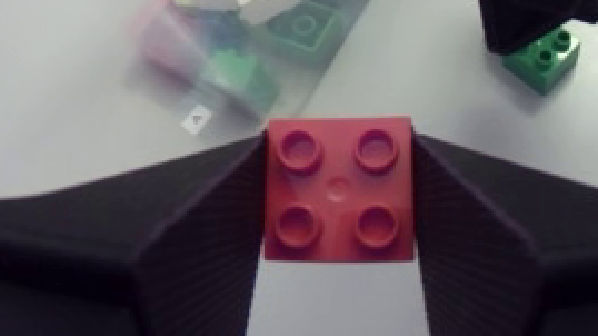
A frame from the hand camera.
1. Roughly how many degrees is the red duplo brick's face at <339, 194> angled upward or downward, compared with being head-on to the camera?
upward by 5°
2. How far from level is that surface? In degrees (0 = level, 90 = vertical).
19°
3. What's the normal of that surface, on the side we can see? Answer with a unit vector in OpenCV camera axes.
(-0.14, -0.14, -0.98)
